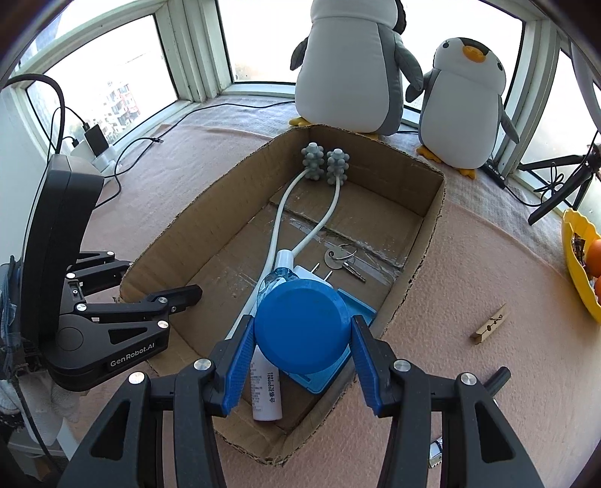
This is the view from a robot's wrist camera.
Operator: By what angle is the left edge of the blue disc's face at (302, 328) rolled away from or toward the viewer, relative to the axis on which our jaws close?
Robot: 0°
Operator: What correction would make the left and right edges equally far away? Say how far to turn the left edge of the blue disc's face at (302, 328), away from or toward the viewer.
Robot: 0°
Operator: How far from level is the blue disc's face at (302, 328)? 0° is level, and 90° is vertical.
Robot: 24°
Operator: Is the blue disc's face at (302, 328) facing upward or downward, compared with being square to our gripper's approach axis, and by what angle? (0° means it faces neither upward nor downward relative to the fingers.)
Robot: Up by 21°
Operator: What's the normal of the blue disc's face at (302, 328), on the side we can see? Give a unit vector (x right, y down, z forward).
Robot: (-0.01, -0.18, -0.98)
